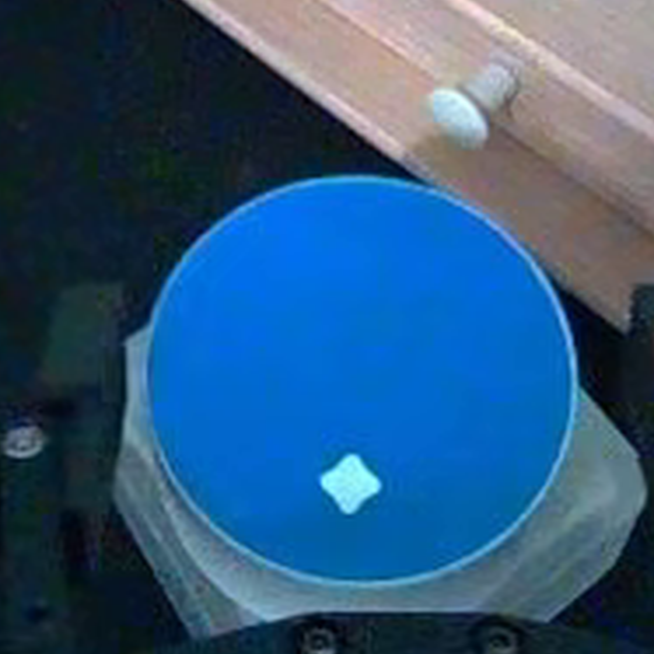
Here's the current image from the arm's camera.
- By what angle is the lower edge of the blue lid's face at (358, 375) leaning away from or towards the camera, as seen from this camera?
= 26° towards
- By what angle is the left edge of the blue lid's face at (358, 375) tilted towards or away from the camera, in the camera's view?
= 0°
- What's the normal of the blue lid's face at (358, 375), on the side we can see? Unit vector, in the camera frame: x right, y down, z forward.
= x=-0.02, y=-0.47, z=-0.88
